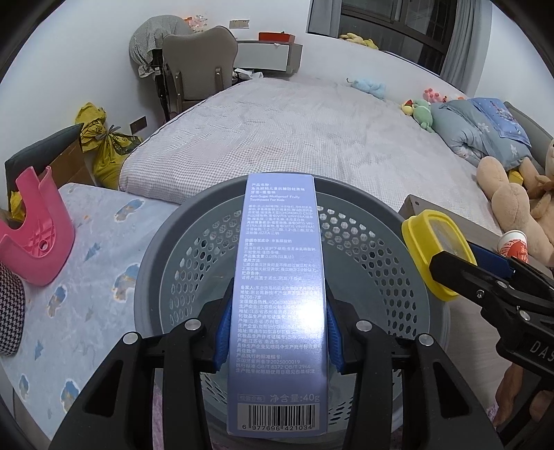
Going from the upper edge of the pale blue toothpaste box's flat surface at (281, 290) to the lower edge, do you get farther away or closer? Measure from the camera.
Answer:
Closer.
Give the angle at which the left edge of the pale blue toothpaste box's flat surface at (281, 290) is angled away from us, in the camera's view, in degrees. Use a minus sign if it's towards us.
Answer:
-3
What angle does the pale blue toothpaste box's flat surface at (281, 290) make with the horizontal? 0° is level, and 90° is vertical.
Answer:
6 deg.
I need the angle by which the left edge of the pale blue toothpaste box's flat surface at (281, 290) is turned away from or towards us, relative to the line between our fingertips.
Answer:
Towards by 1 deg.
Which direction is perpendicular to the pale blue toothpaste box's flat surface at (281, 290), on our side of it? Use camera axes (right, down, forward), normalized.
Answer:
[0.03, -0.58, -0.81]
